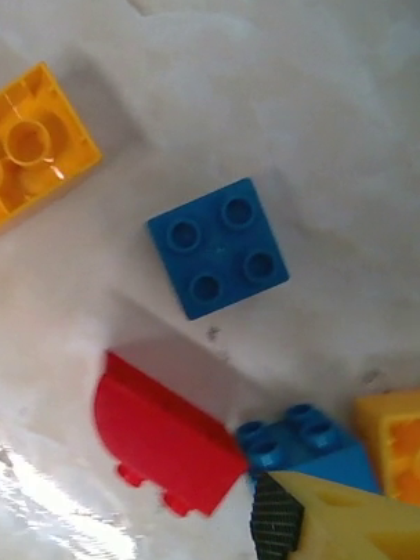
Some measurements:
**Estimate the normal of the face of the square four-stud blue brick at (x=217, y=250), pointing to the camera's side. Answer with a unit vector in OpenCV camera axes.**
[0.17, 0.05, -0.98]

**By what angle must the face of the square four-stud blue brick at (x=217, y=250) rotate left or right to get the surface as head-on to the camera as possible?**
Turn it 11° left

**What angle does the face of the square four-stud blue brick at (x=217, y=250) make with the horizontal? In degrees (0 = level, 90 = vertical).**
2°

